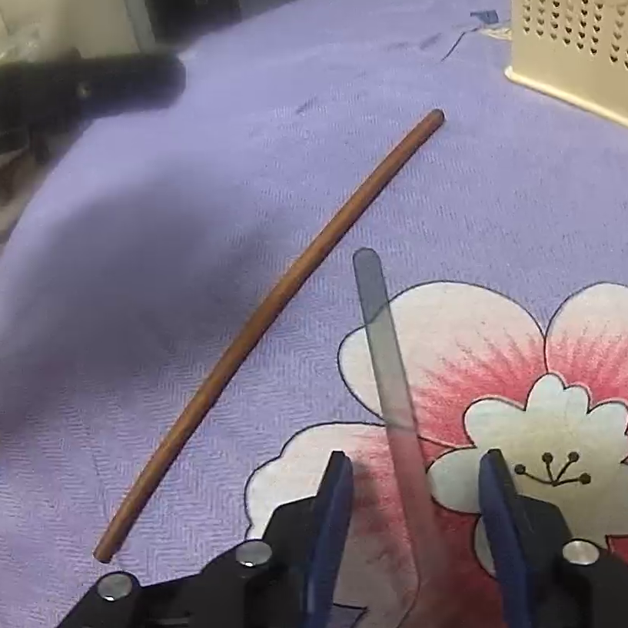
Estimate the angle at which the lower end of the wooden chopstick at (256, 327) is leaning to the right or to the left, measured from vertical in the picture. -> to the left by 37 deg
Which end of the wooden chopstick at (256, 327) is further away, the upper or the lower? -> the upper end
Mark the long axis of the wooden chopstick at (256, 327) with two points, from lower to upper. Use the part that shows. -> (100, 561) and (442, 111)
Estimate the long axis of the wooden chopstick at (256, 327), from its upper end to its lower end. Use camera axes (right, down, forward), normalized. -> x=-0.54, y=0.73, z=-0.42
